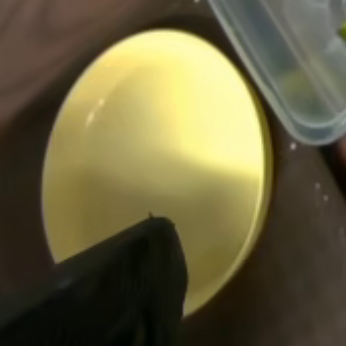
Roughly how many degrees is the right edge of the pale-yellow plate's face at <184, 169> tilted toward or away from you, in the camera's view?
toward me by 45 degrees
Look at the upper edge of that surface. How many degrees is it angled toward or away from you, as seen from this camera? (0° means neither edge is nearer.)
0 degrees
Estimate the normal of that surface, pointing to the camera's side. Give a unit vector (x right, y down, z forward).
[-0.72, 0.01, -0.69]
